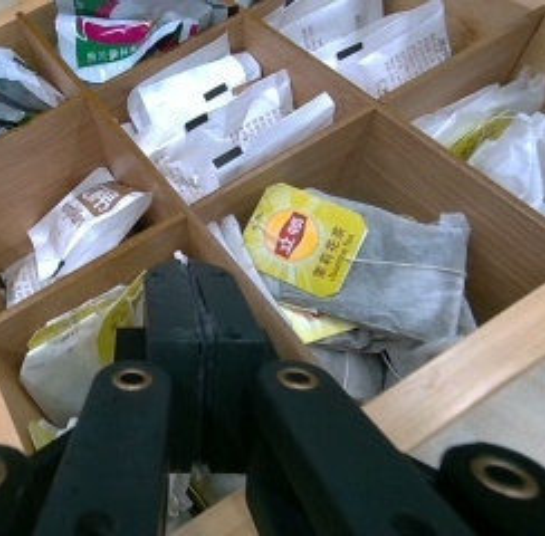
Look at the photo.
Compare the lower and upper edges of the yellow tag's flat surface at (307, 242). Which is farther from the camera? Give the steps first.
Normal (right, down, forward): [0.08, -0.25, -0.97]
Result: upper
